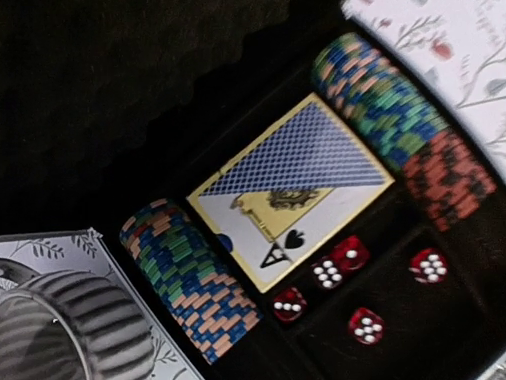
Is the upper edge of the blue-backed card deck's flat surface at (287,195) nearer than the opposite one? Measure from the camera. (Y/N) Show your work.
Normal (right, down, forward): x=-0.10, y=-0.18, z=-0.98
Result: N

